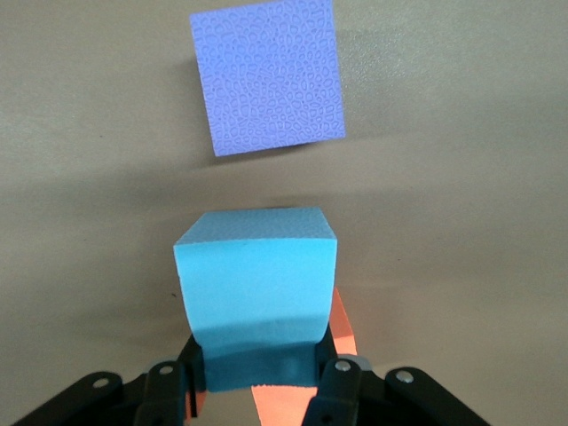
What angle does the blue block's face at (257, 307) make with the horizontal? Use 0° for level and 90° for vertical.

1°

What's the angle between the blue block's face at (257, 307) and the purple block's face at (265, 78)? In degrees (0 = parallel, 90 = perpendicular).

1°

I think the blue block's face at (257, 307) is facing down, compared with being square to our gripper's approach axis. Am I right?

yes

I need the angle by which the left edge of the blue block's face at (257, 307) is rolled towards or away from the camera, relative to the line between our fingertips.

1° towards the camera

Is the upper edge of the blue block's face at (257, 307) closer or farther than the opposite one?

closer

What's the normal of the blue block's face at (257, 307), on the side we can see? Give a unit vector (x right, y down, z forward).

(0.01, 0.27, -0.96)

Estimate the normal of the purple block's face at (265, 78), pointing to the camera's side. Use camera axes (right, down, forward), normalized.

(-0.01, 0.26, -0.97)

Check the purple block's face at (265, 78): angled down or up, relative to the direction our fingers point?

down

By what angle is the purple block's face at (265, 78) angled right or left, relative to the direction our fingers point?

1° left

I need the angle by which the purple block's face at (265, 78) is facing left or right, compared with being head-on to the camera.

3° left

